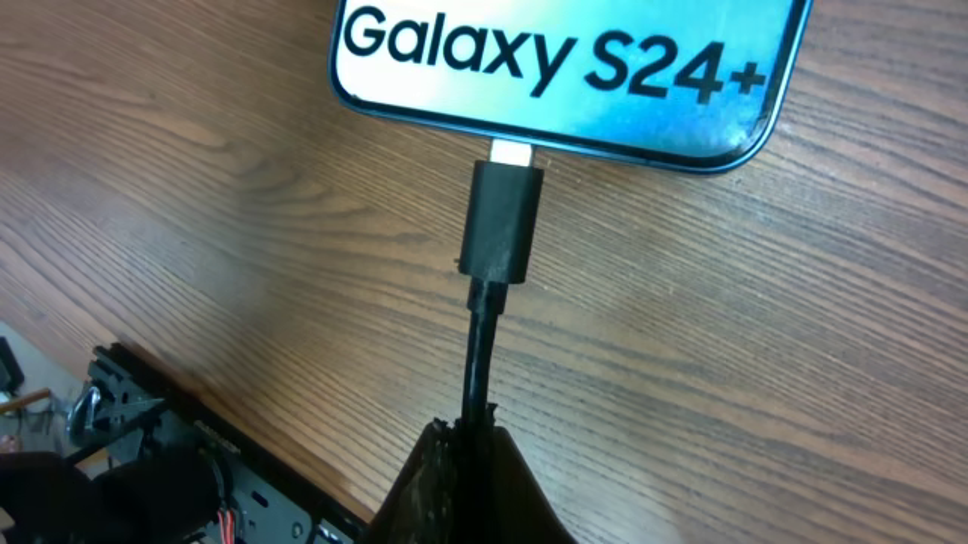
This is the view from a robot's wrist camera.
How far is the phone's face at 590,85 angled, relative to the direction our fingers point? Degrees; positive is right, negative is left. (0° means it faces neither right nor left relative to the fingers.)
-19
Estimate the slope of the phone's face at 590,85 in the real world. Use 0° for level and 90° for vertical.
3 deg
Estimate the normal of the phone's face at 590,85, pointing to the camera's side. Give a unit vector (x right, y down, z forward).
[-0.31, 0.10, -0.94]
